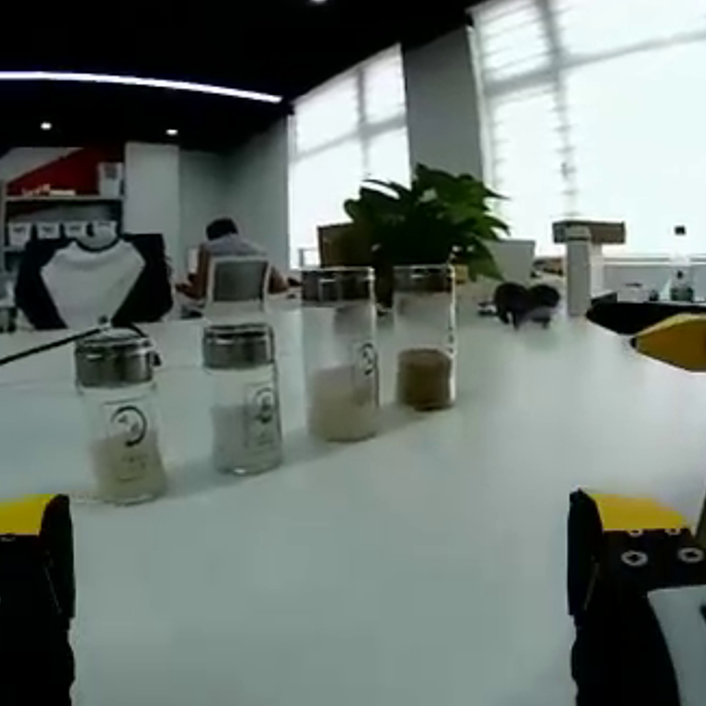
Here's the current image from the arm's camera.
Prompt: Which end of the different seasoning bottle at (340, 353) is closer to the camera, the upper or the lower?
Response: Upper

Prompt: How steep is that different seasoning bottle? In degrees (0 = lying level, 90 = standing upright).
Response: 88 degrees

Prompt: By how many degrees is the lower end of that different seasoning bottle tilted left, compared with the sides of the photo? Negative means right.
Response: -3

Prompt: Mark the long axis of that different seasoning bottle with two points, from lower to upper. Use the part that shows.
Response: (345, 439) and (335, 267)

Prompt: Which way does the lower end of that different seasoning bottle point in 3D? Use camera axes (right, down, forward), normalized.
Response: (0.06, 0.98, 0.16)

